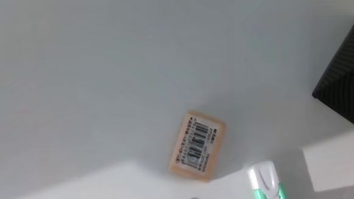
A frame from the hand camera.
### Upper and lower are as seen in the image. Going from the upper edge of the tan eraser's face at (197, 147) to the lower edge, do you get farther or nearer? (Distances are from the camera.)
Nearer.

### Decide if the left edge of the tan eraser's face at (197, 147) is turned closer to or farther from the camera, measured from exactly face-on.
Closer to the camera.

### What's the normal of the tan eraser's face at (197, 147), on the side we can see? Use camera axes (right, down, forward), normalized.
[0.09, -0.26, -0.96]

